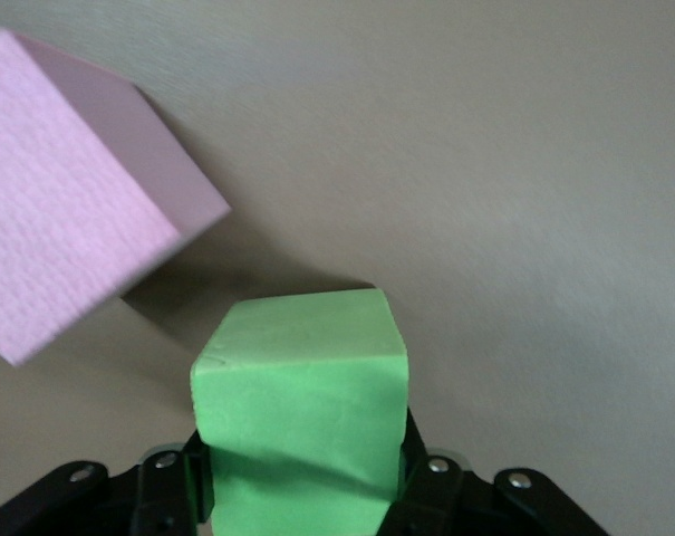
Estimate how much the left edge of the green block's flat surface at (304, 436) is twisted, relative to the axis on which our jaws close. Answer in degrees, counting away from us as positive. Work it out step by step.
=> Normal (right, down, forward): [0.03, 0.23, -0.97]
Line between the fingertips: [1.00, -0.02, -0.01]
Result: -2
